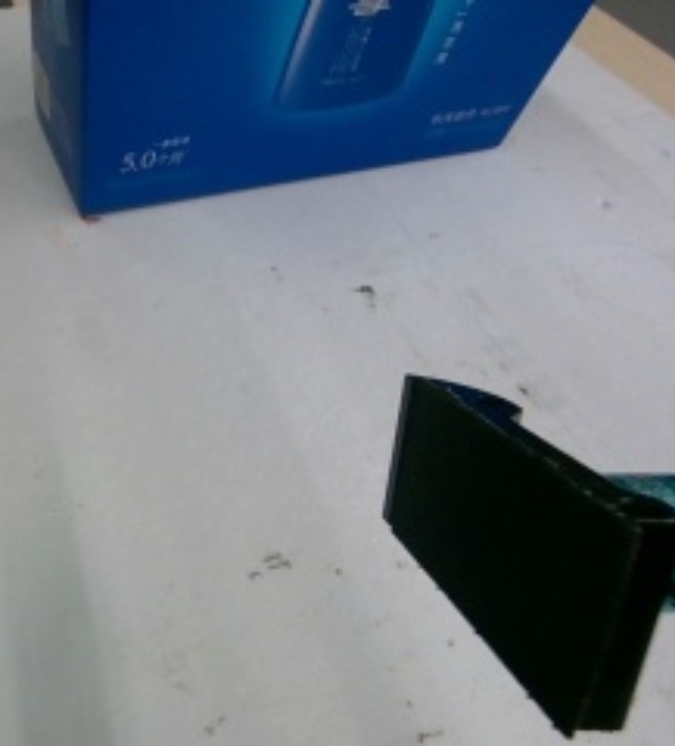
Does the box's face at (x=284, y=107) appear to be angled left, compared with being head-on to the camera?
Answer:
No.
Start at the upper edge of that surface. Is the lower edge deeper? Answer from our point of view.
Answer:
Yes.
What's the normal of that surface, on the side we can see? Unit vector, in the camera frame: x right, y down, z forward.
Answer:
[0.44, 0.79, -0.42]
